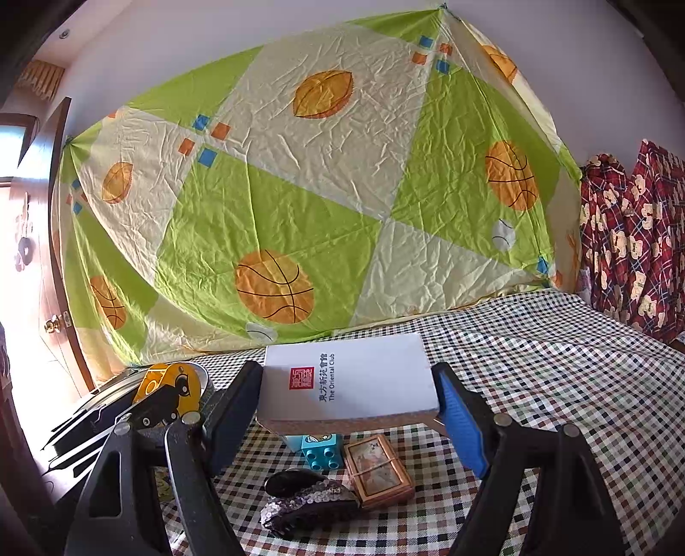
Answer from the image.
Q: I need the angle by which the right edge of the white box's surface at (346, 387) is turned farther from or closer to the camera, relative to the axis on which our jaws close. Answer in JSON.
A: {"direction": "closer", "degrees": 8}
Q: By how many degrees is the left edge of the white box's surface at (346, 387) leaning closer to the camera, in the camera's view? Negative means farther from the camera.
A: -8
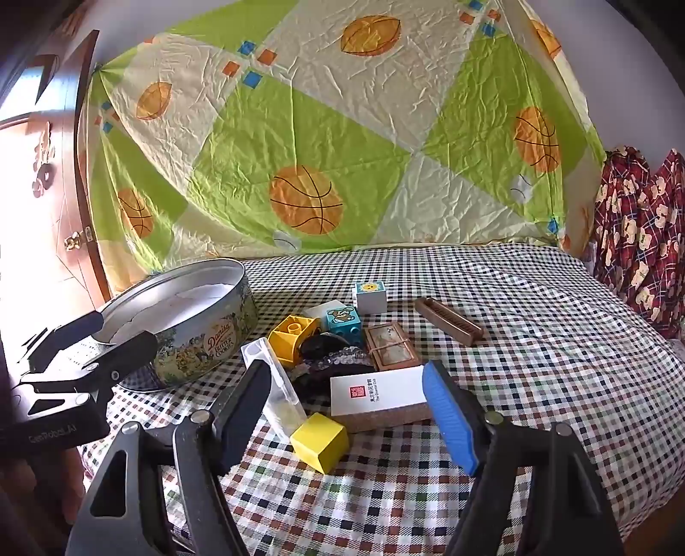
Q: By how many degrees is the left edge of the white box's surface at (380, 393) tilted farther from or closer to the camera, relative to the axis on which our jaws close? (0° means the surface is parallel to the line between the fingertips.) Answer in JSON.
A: {"direction": "farther", "degrees": 6}
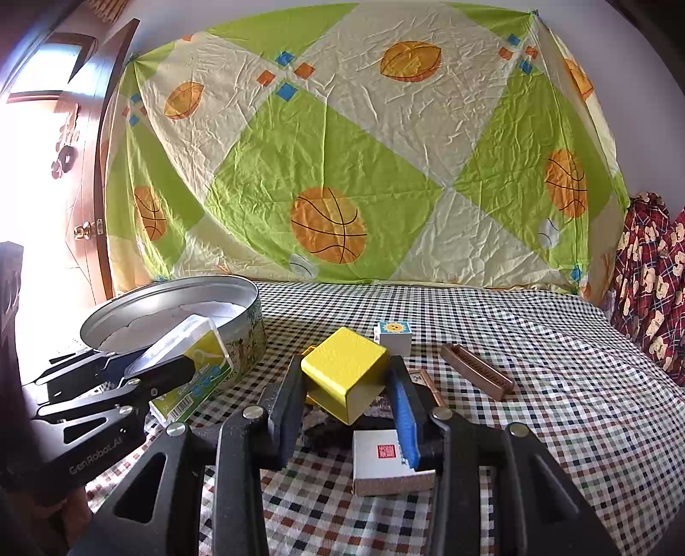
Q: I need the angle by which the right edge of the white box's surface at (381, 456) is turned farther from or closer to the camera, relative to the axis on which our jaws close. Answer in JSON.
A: {"direction": "closer", "degrees": 1}
